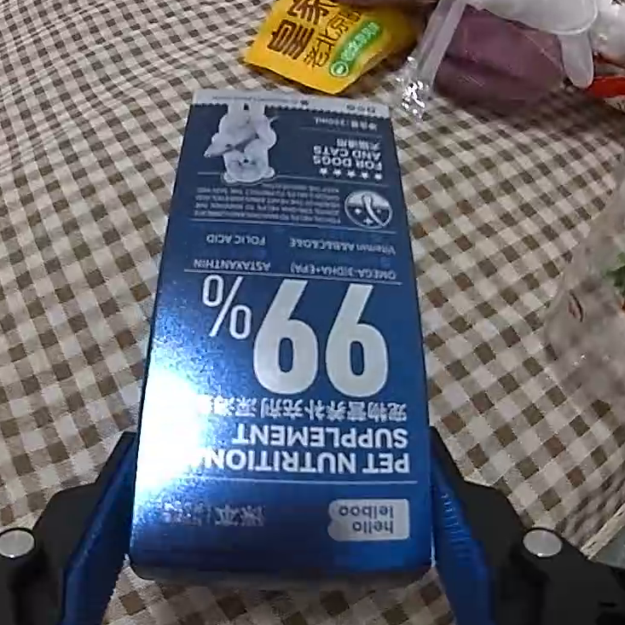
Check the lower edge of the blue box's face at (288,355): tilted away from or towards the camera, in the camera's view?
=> towards the camera
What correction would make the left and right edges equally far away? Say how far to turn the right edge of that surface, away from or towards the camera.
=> turn it 4° towards the camera
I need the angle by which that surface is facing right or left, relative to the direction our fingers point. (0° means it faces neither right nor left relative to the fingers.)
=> 2° right
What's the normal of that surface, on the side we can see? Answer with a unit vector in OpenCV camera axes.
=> (0.10, -0.46, -0.88)
